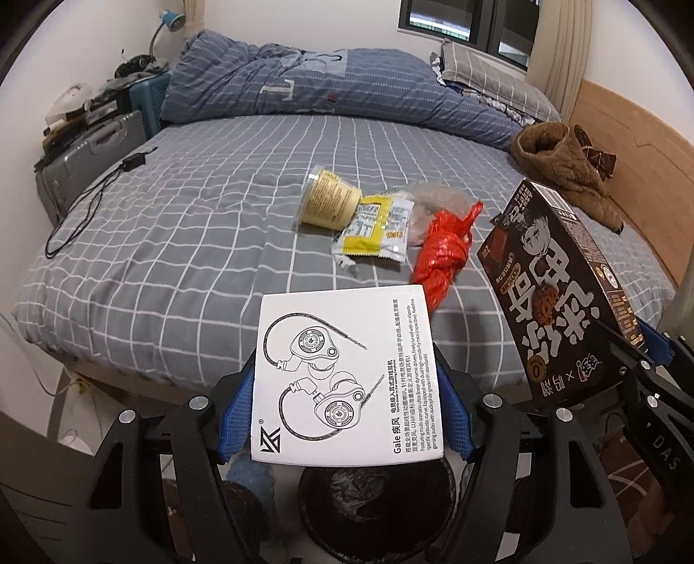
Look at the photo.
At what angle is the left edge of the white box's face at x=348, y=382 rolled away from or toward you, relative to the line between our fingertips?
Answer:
Away by 8 degrees.
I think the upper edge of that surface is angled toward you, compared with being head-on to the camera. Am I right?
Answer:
No.
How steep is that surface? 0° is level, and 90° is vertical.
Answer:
17 degrees.
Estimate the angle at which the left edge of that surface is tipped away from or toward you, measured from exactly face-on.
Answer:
Away by 6 degrees.
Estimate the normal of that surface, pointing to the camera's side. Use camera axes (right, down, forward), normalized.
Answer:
(-0.11, -0.51, -0.85)
